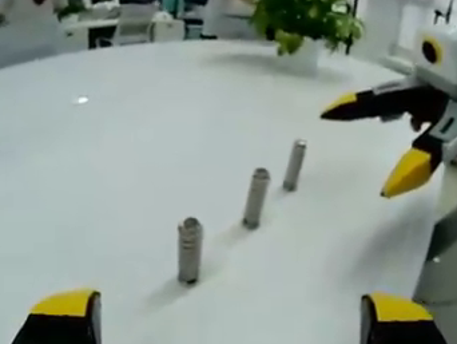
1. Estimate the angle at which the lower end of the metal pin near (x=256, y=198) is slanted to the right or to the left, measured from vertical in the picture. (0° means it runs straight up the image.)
13° left.
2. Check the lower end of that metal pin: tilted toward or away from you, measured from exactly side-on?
Away.
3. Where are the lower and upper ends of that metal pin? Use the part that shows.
(x=248, y=228) and (x=263, y=168)
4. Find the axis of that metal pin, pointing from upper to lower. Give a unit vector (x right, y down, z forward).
[-0.12, 0.81, 0.57]
